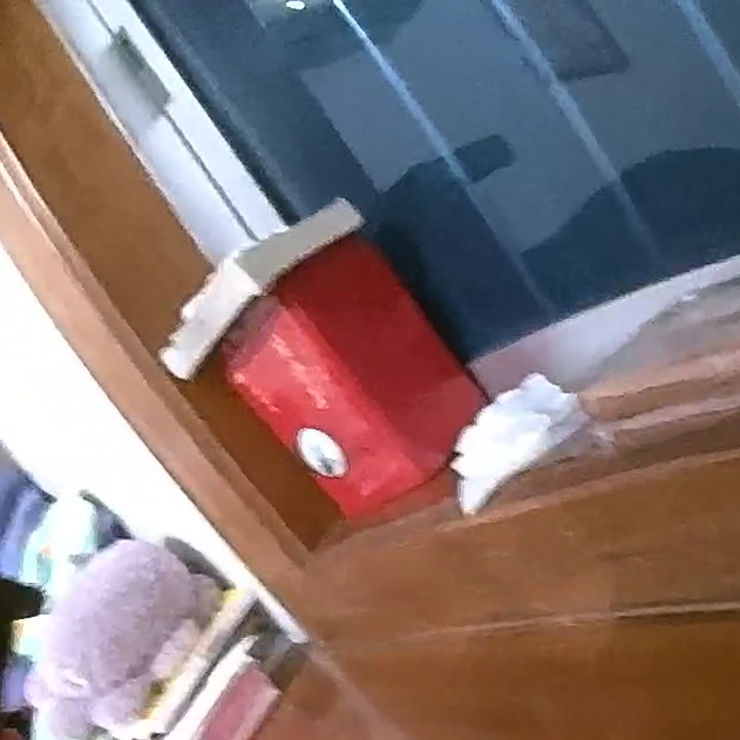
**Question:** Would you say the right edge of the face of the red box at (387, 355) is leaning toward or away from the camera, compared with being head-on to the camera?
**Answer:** Away.

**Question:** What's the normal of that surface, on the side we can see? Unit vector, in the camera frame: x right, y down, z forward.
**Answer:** [0.46, -0.31, -0.83]

